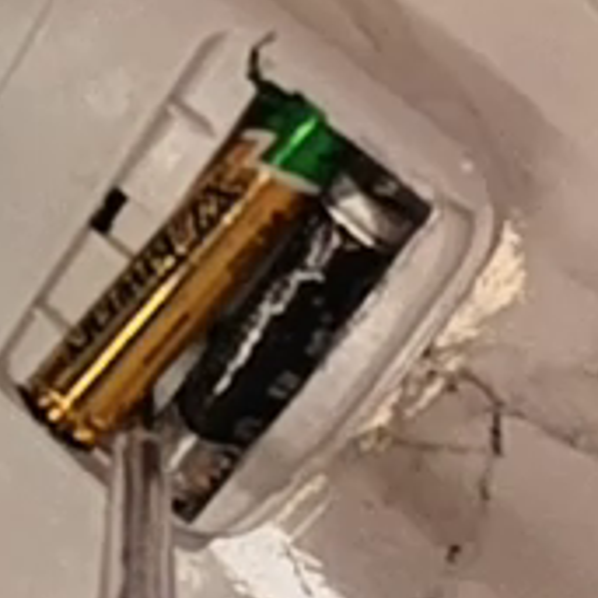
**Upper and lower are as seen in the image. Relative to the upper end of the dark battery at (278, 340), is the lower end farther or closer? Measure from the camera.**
farther

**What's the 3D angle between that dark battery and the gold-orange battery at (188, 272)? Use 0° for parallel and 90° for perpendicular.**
4°

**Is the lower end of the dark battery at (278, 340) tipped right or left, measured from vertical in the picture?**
left

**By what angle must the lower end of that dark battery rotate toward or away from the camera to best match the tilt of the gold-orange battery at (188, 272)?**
turn it 1° away from the camera

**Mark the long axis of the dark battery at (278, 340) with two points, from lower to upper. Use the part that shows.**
(158, 498) and (395, 180)

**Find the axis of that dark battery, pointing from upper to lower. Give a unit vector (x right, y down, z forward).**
[-0.58, 0.79, 0.19]

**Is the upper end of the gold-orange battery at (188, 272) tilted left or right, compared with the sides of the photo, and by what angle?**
40° right

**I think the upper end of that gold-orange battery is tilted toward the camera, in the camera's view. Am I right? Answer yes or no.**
yes

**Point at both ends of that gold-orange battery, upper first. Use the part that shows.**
(320, 112) and (54, 430)

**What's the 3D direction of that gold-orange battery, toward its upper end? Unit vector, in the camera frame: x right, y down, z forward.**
[0.64, -0.74, -0.21]

